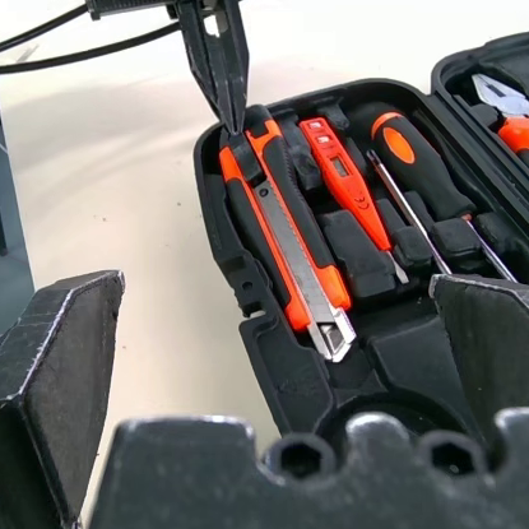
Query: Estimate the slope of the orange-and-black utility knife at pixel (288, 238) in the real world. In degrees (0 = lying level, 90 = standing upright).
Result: 7°
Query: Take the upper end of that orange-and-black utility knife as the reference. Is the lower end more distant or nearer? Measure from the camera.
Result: nearer
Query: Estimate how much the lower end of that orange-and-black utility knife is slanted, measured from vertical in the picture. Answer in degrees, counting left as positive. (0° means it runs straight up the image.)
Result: -22
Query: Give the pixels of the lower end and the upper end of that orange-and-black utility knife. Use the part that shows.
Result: (338, 361) and (236, 114)
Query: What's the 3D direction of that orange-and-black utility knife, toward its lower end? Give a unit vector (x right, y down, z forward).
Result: x=0.30, y=0.82, z=-0.49
